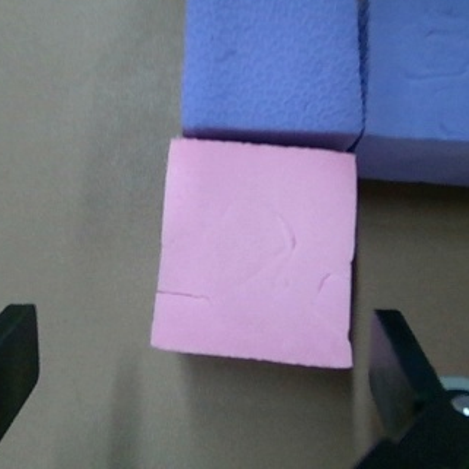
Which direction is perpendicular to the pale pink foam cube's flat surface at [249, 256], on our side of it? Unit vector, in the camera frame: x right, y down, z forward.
[0.00, -0.12, -0.99]
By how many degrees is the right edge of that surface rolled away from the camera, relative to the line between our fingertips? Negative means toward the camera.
1
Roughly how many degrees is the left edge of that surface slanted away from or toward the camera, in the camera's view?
1° toward
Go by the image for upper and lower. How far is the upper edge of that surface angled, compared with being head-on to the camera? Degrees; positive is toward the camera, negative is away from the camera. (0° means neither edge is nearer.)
-5
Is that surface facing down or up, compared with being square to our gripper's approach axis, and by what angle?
23° up
